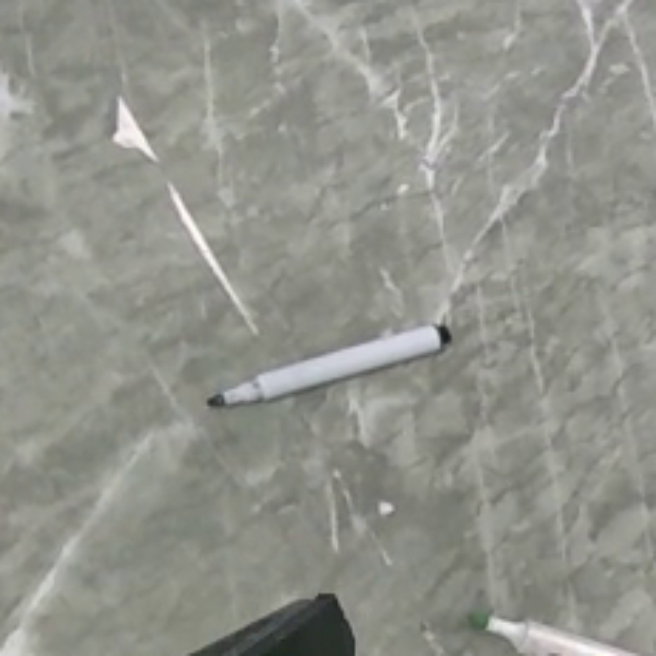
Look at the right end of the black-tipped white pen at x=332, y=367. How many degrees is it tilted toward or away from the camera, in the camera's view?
12 degrees away from the camera
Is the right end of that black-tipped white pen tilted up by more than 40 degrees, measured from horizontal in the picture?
No
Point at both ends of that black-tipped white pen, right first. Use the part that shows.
x=450, y=333 and x=208, y=404
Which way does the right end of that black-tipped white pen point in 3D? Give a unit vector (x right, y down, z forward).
x=0.93, y=-0.29, z=0.21
